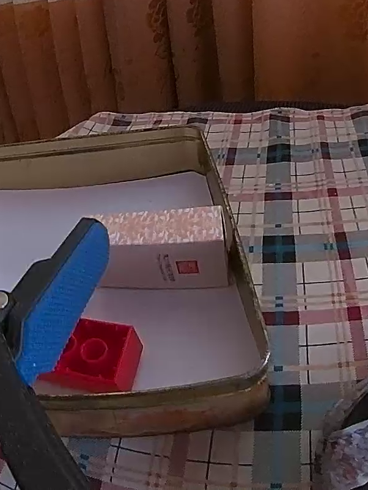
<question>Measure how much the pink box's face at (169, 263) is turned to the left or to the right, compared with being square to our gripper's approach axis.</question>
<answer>to the right by 5°</answer>
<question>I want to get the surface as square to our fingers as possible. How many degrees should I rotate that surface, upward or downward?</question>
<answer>turn it upward by 13°</answer>
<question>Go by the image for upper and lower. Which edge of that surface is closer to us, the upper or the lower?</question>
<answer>the upper edge</answer>
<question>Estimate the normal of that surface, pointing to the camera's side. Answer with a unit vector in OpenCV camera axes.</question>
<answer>[-0.06, 0.74, -0.67]</answer>
